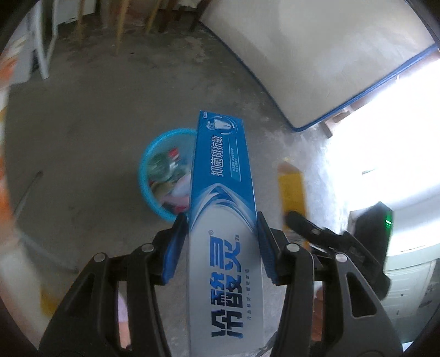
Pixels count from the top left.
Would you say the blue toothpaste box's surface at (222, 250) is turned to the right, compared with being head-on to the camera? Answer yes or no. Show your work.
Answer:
Normal (right, down, forward): [0.27, -0.55, -0.79]
Result: yes
